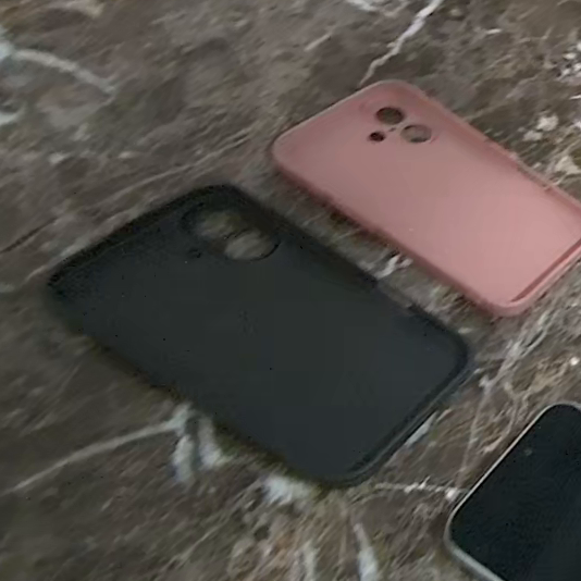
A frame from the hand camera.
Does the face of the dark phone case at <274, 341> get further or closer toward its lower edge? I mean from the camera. closer
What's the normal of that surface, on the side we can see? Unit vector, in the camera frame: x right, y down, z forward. [-0.07, -0.57, -0.82]
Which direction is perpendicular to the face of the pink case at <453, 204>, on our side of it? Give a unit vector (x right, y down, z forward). [-0.04, -0.57, -0.82]
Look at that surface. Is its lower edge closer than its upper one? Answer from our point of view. yes
